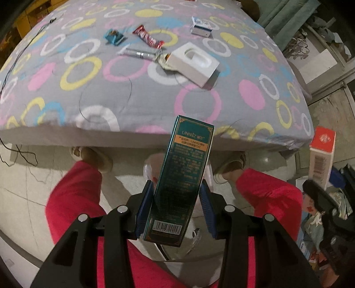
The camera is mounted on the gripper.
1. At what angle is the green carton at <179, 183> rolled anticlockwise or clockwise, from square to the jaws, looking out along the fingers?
17° clockwise
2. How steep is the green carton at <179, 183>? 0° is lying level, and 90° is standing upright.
7°
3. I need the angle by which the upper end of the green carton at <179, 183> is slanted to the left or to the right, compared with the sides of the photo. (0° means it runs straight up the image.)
16° right
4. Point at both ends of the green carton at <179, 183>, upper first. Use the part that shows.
<196, 119> and <161, 246>
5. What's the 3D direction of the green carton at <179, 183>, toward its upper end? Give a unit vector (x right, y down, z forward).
(0.26, -0.95, 0.18)
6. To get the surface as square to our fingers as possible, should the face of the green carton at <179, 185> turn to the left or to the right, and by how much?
turn it 6° left
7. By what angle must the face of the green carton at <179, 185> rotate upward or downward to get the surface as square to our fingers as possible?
turn it 22° down
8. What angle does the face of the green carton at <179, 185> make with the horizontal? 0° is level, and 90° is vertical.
9°
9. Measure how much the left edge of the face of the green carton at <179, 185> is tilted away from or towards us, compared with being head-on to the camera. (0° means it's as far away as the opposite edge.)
8° towards
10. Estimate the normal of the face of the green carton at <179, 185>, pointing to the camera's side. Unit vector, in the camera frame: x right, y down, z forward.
(0.12, -0.15, -0.98)
